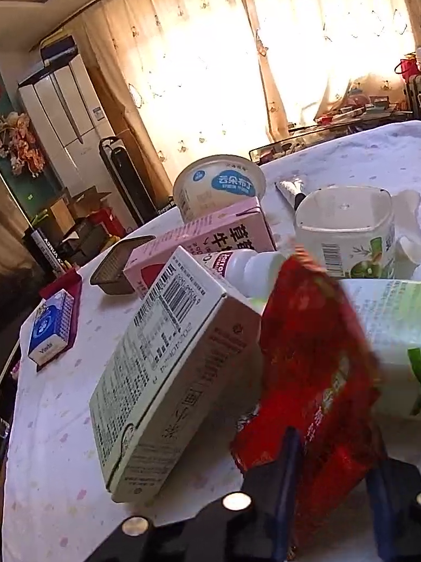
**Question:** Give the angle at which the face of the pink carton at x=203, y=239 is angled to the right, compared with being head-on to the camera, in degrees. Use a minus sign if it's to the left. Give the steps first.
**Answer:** Normal (right, down, forward): (-0.09, 0.44, -0.89)
Result: -7

